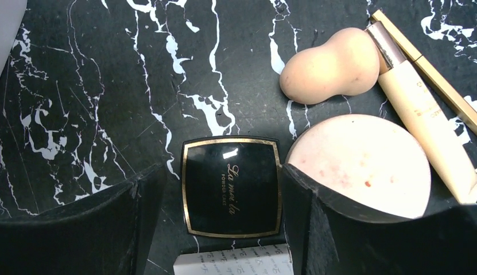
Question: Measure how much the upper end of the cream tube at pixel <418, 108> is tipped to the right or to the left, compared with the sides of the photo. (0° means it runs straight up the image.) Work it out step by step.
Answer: Ends: upper <370, 25>; lower <473, 203>
Result: 30 degrees to the left

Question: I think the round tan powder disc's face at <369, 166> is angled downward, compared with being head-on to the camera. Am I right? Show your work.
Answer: Normal (right, down, forward): x=-0.10, y=0.07, z=-0.99
Result: Yes

